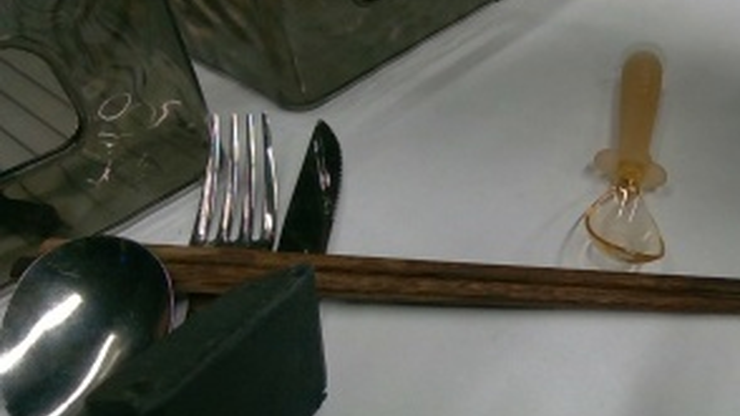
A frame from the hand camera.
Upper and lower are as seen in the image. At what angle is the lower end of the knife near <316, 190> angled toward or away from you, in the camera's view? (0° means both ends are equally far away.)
Toward by 47 degrees

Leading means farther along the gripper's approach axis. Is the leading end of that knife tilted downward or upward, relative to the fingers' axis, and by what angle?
Up by 31 degrees

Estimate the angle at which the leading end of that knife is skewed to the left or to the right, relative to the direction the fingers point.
Left by 6 degrees

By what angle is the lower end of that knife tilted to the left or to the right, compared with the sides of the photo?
Left by 14 degrees

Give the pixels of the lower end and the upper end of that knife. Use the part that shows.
<300, 255> and <332, 124>

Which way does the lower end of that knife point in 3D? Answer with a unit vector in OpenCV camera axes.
(-0.10, 0.69, -0.71)

